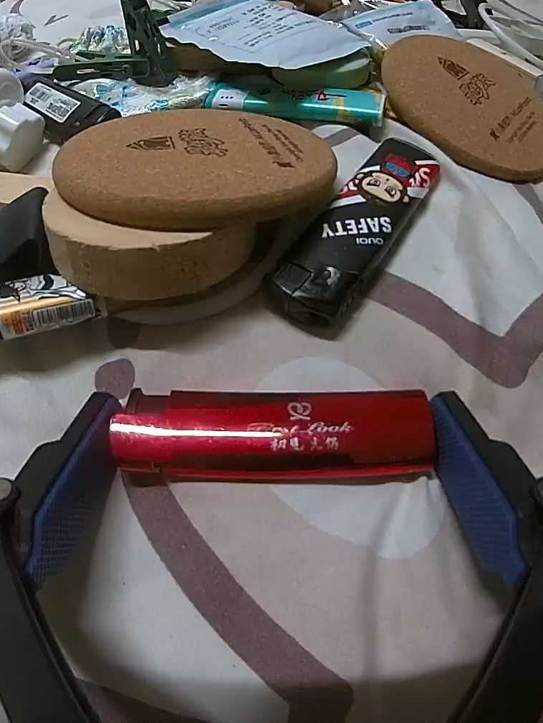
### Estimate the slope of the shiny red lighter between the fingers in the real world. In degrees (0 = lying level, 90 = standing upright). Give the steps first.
Ends: right (434,432); left (109,431)
Axis, left to right (right, down, forward): [1.00, 0.01, 0.00]
Up: [-0.03, -0.50, -0.87]
Result: 2 degrees

